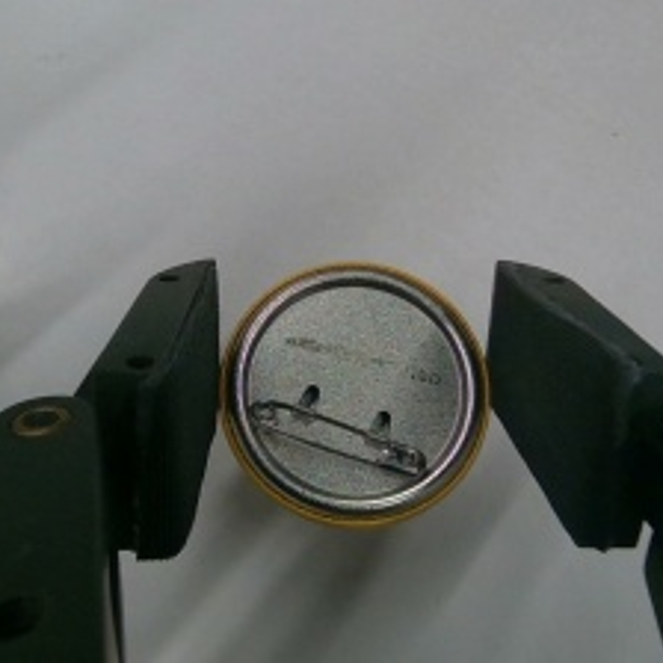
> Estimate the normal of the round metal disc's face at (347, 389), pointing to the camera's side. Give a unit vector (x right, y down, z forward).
[0.02, -0.20, -0.98]
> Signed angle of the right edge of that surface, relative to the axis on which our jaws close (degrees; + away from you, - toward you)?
0
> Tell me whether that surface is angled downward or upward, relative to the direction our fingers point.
Upward.
